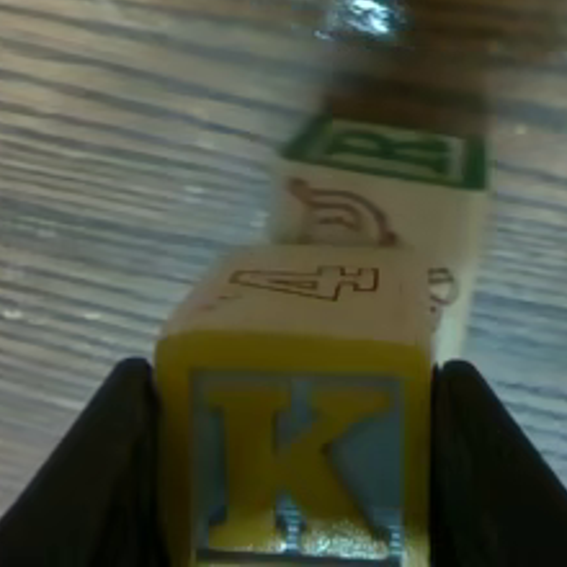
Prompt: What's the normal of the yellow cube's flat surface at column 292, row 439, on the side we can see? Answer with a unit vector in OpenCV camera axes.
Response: (-0.10, 0.20, -0.97)

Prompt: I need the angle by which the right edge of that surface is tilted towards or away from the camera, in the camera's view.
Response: towards by 5 degrees

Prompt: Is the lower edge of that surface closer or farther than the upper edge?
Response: farther

